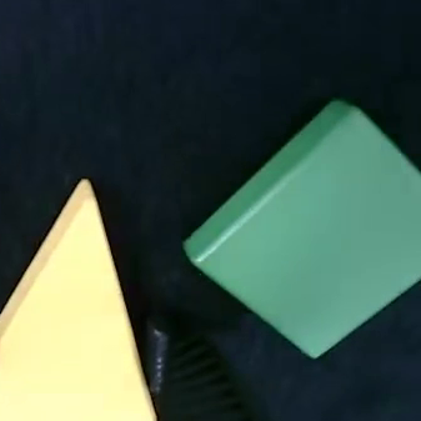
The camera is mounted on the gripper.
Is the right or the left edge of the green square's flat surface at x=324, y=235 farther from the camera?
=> right
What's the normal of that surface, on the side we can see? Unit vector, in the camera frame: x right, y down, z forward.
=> [0.19, 0.36, -0.91]
